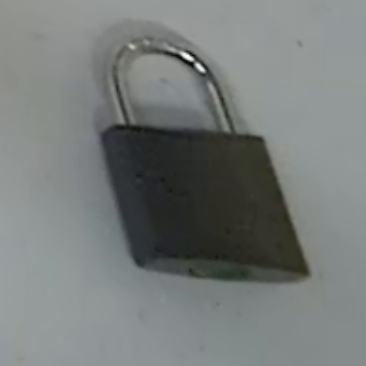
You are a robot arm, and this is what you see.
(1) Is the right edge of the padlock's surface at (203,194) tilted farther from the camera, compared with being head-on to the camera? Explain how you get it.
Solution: Normal (right, down, forward): (0.37, -0.34, -0.86)
Result: Yep.
